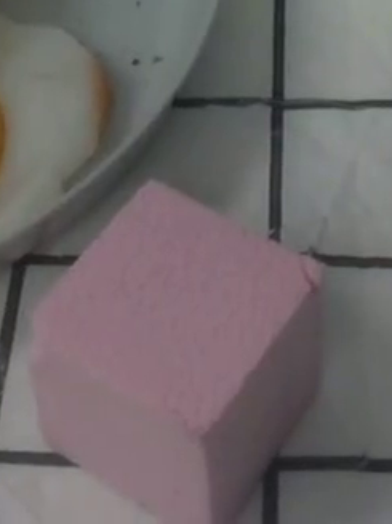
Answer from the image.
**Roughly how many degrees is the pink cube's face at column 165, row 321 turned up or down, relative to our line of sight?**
32° up.

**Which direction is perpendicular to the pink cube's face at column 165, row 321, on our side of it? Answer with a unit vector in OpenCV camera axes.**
x=-0.08, y=-0.56, z=-0.83

